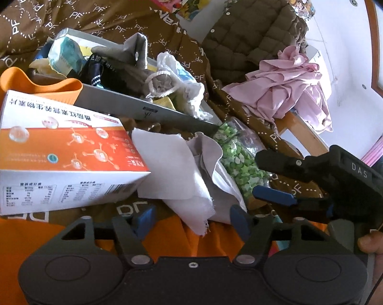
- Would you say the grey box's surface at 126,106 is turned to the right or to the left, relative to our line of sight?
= right
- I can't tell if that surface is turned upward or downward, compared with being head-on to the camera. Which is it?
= down
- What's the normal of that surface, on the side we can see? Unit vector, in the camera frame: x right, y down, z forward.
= (0.38, 0.80, -0.46)
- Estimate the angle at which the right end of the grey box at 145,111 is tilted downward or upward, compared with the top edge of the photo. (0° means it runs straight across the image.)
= down by 15 degrees
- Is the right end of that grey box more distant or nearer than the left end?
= more distant
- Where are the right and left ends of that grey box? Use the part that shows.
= 215,132 and 76,95
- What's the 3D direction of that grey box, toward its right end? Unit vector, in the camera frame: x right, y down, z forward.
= (0.70, 0.11, 0.70)
